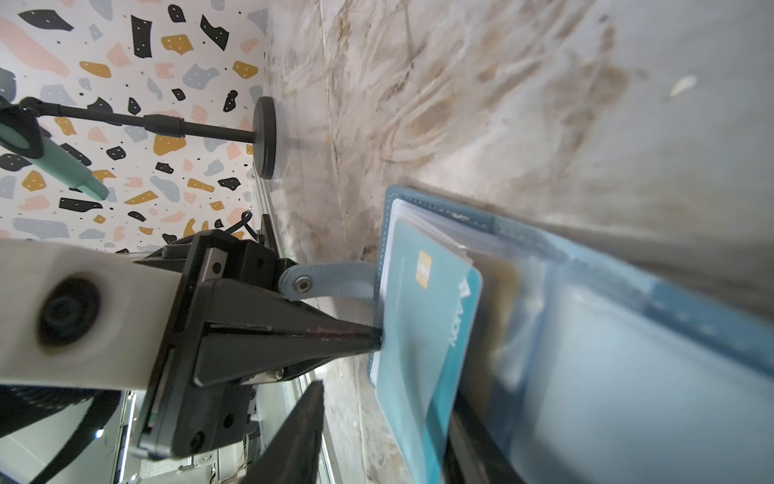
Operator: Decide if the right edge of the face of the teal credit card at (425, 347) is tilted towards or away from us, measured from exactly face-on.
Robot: Towards
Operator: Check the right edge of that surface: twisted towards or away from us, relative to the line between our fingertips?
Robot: Towards
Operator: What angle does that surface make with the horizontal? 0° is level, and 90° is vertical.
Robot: 9 degrees
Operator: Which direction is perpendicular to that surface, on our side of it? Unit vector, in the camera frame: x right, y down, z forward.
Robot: x=-0.92, y=0.01, z=-0.40
